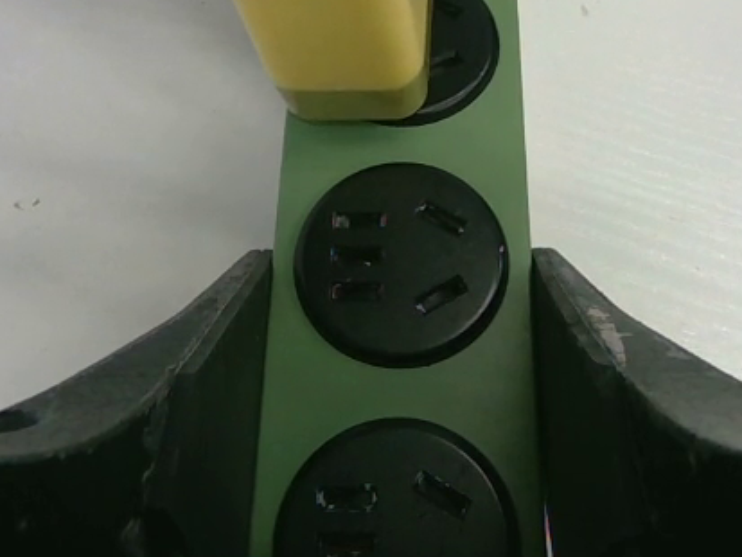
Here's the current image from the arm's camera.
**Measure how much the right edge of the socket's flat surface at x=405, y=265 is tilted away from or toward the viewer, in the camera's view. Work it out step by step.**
Normal (right, down, forward): x=-0.07, y=-0.33, z=-0.94
Result: 2° toward the viewer

